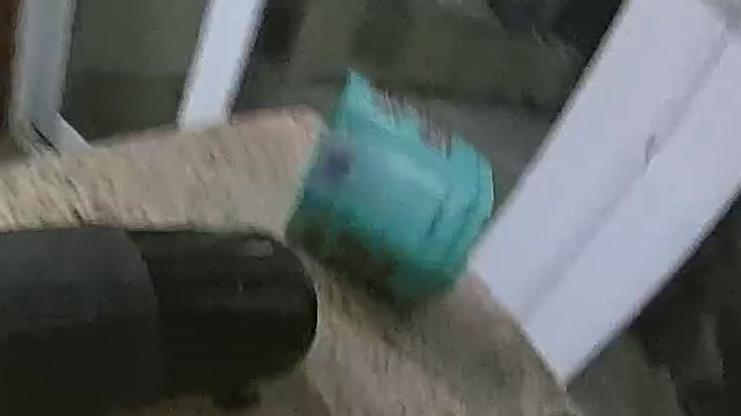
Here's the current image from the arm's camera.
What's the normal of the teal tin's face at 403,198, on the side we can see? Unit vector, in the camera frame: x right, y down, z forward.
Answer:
[0.12, 0.10, -0.99]
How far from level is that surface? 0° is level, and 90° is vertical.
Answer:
62°
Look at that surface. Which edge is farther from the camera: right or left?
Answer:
the right edge
